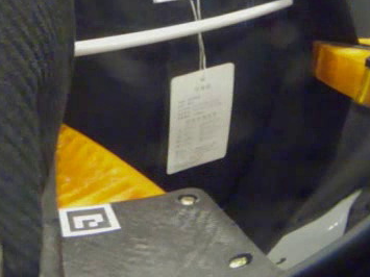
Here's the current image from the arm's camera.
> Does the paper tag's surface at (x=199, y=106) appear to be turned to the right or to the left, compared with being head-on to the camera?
right
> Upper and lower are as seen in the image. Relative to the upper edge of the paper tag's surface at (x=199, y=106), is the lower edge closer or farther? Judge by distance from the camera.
farther
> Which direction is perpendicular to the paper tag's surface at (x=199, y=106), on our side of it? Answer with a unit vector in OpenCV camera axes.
x=0.35, y=0.52, z=-0.78
